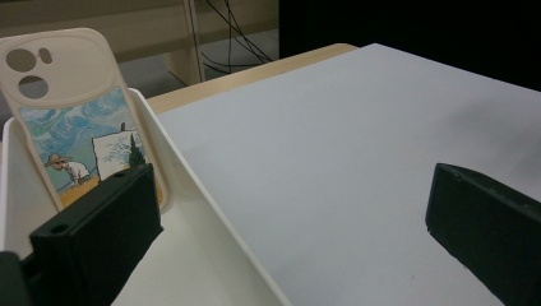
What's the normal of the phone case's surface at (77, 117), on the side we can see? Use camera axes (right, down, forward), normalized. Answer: [0.46, -0.04, -0.89]
